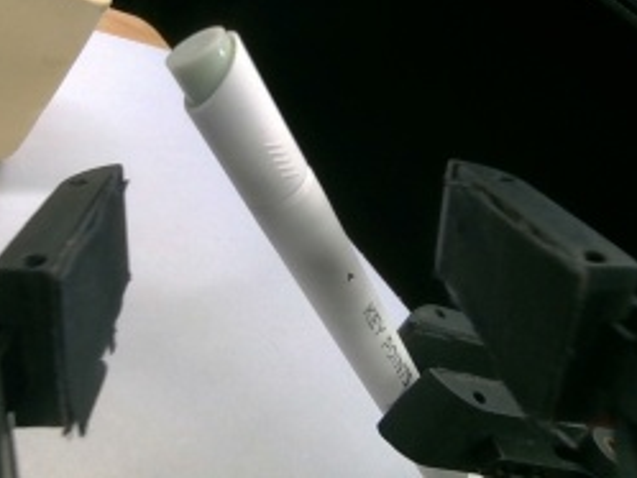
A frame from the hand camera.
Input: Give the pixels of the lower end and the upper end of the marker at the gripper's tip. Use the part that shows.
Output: [404, 399] and [188, 37]
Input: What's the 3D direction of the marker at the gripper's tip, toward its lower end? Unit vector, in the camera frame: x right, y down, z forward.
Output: (0.38, 0.67, 0.64)
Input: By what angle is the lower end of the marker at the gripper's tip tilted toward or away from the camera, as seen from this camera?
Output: away by 41 degrees
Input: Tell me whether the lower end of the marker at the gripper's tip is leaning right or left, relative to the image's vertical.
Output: right
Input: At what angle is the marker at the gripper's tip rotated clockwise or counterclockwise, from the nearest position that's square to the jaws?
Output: counterclockwise by 29 degrees
